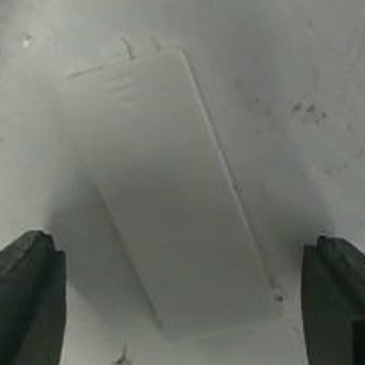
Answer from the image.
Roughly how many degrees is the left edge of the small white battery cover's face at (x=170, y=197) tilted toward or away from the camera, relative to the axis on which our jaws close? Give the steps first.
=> Normal (right, down, forward): (-0.09, 0.52, -0.85)
Line between the fingertips: (1.00, 0.00, -0.01)
Result: 4° away
